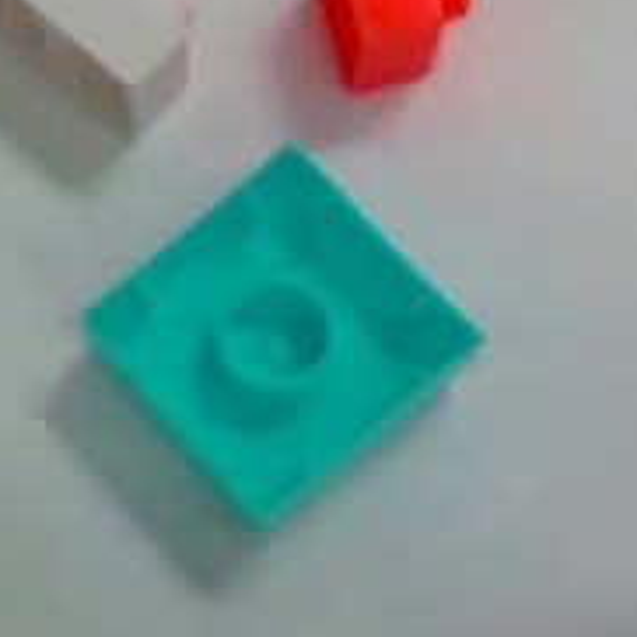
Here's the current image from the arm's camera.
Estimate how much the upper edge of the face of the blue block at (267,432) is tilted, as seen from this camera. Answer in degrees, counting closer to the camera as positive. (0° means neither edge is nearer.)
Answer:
-10
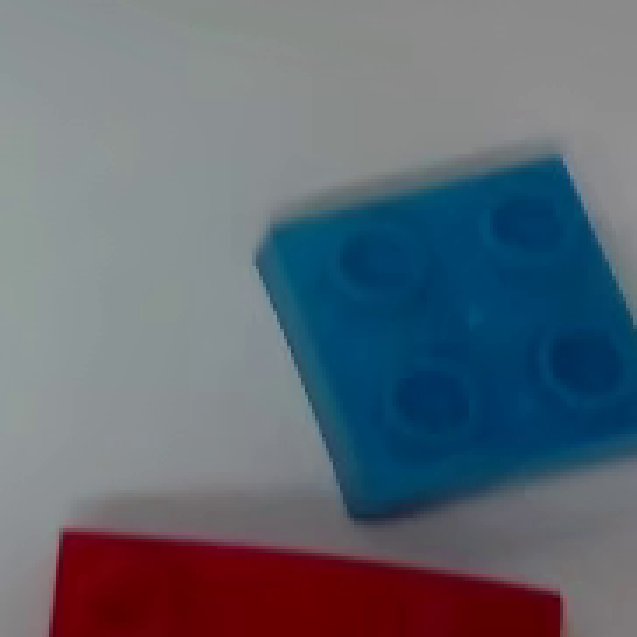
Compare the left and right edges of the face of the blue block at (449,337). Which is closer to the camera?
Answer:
Left.
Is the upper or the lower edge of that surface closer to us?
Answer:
Lower.
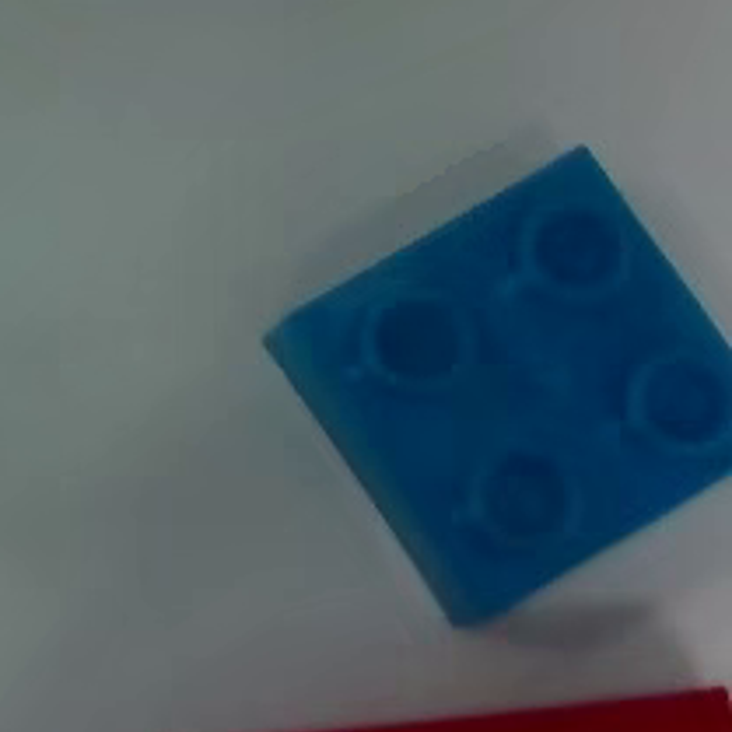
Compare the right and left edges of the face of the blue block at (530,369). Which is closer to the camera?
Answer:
Left.
